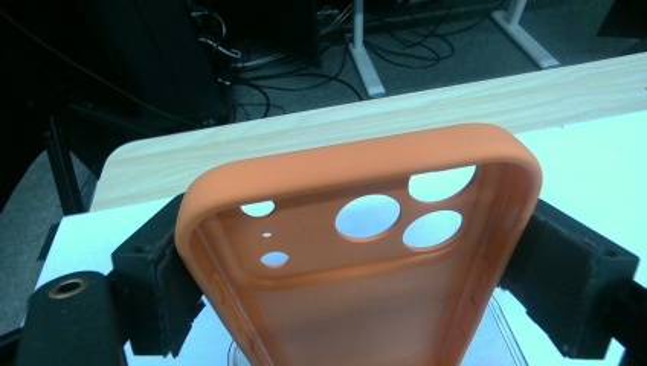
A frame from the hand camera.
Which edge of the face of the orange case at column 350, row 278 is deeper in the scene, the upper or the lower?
Lower
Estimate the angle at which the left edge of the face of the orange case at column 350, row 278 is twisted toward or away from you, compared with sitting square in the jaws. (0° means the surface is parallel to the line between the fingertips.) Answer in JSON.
{"direction": "toward", "degrees": 6}
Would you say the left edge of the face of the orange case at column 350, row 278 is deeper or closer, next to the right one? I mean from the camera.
Closer
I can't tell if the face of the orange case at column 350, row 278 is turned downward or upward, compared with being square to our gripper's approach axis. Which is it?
Down
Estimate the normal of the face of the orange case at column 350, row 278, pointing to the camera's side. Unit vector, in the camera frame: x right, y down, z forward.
(0.11, 0.58, -0.81)
